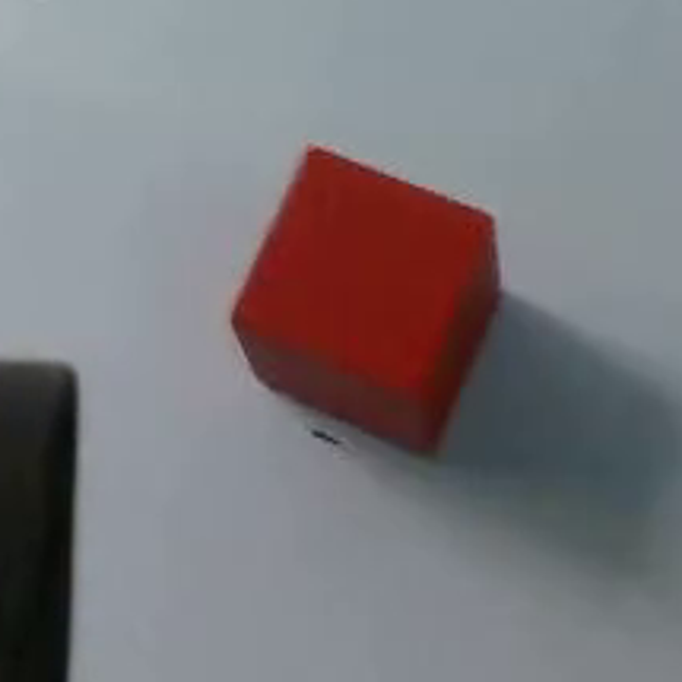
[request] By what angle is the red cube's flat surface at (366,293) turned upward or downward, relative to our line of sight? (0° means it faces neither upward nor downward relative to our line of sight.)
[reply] 20° up.
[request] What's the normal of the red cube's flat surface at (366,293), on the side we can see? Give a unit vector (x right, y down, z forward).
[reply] [-0.12, -0.32, -0.94]
